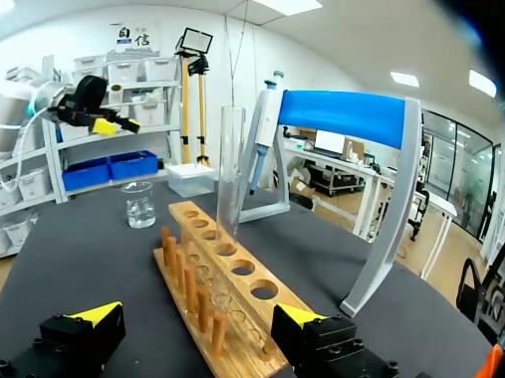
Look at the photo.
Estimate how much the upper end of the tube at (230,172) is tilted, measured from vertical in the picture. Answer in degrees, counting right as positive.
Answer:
3
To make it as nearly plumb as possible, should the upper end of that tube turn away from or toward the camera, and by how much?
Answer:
Turn it toward the camera by 2°
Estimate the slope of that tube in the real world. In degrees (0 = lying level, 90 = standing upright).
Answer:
87°
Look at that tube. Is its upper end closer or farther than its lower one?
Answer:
Closer
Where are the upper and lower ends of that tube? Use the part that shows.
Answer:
(232,106) and (226,239)
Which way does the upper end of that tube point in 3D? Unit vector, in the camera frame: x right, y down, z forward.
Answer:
x=0.10, y=-0.96, z=-0.26
